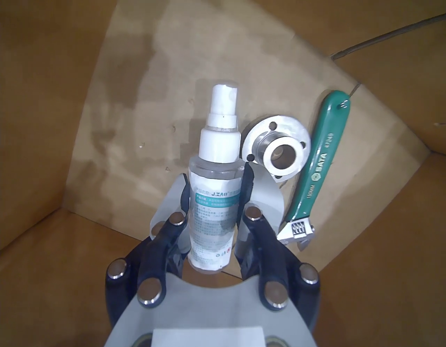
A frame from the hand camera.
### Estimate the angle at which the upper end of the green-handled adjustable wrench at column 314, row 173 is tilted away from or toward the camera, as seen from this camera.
toward by 18°

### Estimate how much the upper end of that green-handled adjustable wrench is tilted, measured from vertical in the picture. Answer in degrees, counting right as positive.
18

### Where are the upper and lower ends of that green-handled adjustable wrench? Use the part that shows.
column 339, row 90 and column 288, row 246

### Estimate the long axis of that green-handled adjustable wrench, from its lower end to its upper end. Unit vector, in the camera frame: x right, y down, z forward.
(0.12, -0.93, -0.36)

